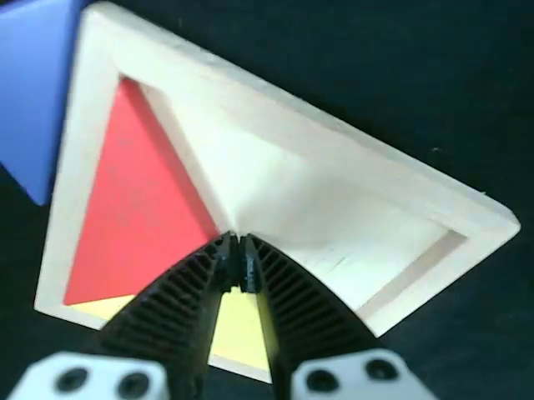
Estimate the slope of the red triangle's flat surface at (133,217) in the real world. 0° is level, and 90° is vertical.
4 degrees
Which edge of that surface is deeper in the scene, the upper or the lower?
lower
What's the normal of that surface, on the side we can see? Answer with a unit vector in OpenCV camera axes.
(-0.03, 0.67, -0.75)
